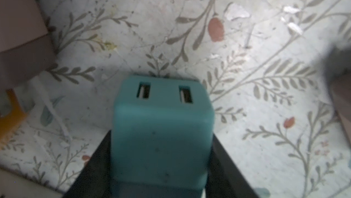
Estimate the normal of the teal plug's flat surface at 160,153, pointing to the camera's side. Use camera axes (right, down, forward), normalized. (0.06, 0.51, -0.86)
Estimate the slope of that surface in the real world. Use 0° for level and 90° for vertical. 5°
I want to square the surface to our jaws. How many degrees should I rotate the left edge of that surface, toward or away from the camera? Turn it 2° toward the camera
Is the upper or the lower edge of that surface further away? Lower
